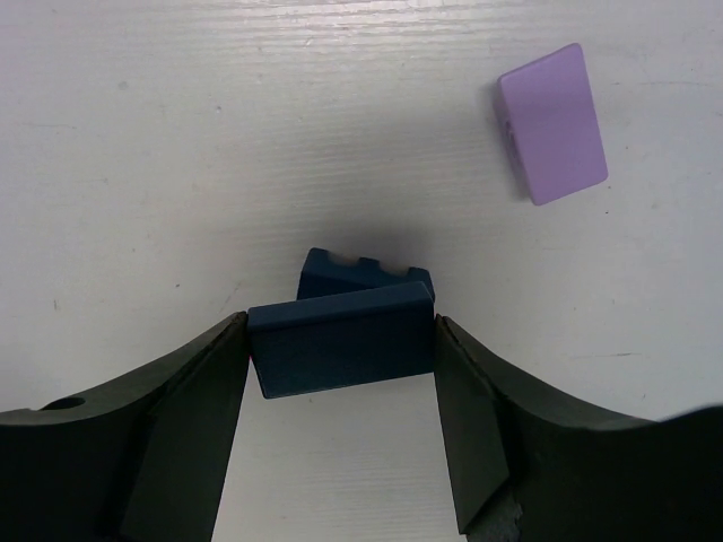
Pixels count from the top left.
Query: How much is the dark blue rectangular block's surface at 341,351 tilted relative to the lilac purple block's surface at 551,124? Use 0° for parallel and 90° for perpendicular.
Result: 7°
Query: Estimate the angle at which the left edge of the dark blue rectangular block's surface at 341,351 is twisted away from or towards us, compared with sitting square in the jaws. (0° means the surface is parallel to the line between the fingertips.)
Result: 5° towards us
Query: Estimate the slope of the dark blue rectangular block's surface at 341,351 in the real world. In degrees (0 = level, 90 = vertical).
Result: 6°
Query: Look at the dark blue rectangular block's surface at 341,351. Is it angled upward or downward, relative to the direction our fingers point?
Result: upward
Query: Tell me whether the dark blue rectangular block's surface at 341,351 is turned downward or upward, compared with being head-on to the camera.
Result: downward
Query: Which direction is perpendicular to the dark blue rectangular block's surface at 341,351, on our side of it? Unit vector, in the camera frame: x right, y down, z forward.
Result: x=0.08, y=0.40, z=-0.91
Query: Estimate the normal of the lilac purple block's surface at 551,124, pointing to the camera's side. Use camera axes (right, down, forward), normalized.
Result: x=-0.04, y=0.41, z=-0.91
